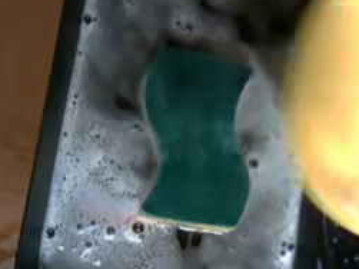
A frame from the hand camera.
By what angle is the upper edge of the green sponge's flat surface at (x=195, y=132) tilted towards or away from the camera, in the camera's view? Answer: 1° away from the camera
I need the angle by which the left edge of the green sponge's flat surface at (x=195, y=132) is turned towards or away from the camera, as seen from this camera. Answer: 5° towards the camera
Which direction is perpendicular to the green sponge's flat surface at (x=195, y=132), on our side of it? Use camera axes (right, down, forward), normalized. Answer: x=0.06, y=-0.01, z=-1.00
